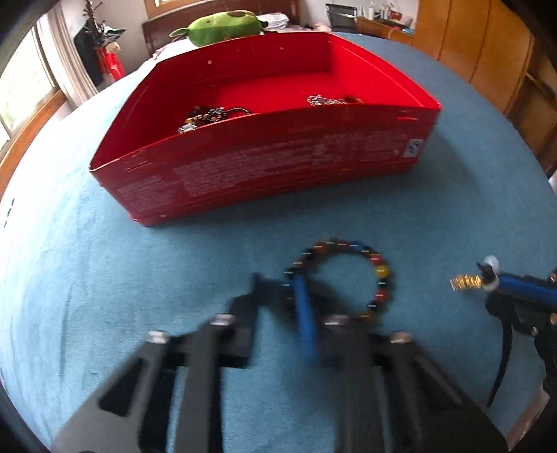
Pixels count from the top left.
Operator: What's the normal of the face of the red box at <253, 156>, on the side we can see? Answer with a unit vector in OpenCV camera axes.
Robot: [0.22, 0.84, -0.50]
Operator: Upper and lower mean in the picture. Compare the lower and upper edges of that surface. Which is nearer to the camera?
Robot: the upper edge
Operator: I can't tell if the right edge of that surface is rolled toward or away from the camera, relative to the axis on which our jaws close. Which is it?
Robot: away from the camera
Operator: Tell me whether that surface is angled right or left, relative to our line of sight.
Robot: right
